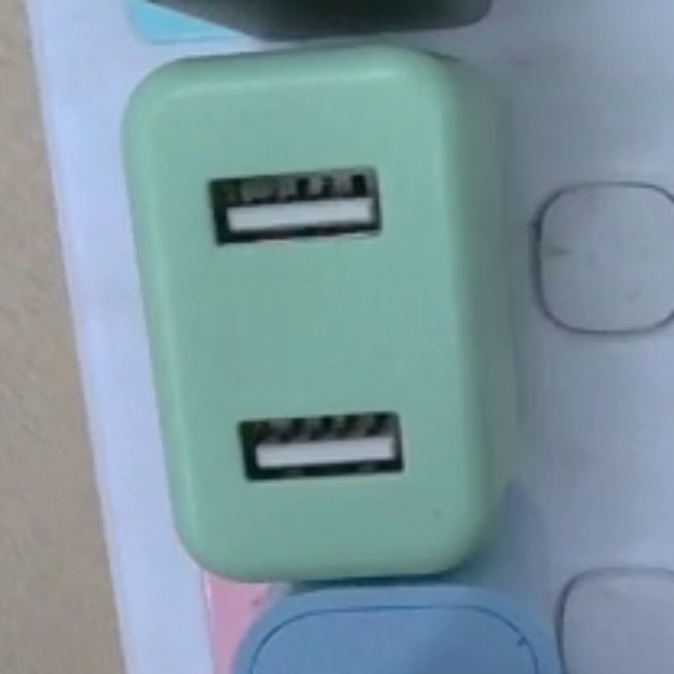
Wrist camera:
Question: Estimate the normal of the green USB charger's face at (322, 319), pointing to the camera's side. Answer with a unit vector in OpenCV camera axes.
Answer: (-0.05, 0.07, -1.00)

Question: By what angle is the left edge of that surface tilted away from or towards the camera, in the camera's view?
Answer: away by 3 deg

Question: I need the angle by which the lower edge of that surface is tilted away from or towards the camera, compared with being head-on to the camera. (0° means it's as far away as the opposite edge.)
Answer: away by 3 deg

